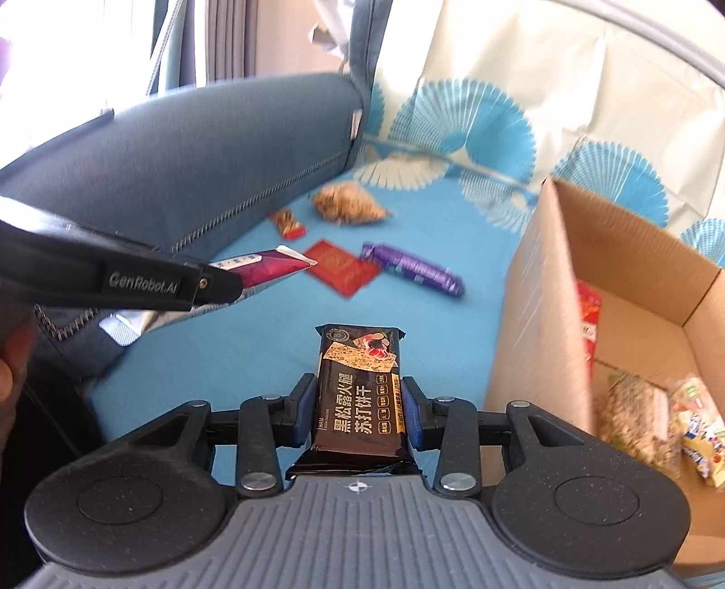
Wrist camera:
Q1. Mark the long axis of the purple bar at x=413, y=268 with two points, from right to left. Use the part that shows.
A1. x=464, y=289 and x=362, y=247

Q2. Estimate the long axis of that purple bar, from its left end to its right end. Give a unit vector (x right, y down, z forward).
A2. [0.90, 0.39, -0.22]

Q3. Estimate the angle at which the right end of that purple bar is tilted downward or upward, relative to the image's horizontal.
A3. 22° downward

